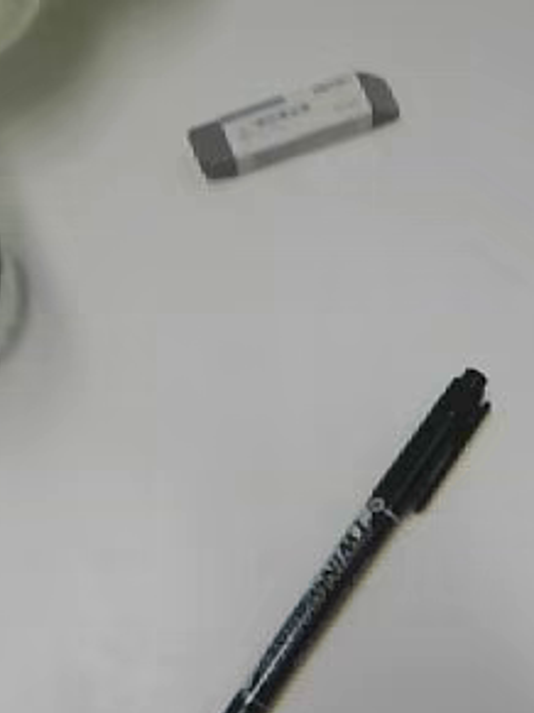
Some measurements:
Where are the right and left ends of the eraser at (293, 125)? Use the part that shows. (393, 89) and (195, 159)
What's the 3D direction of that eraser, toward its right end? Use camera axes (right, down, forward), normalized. (0.94, -0.34, 0.09)
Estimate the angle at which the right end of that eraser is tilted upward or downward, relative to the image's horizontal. upward by 20°
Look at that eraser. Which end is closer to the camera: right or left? the left end
